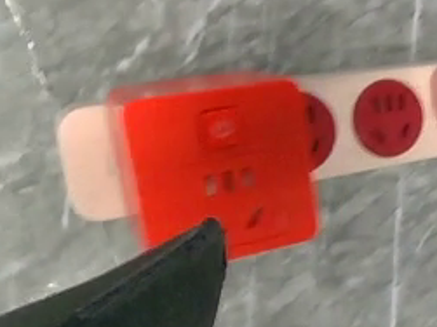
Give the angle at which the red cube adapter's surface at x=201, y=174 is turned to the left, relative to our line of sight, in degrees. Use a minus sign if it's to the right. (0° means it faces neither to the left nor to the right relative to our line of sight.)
-12
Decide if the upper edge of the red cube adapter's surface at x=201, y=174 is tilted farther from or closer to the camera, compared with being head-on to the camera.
closer
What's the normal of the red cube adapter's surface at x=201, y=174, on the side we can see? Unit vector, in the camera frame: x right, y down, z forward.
(0.24, 0.13, -0.96)
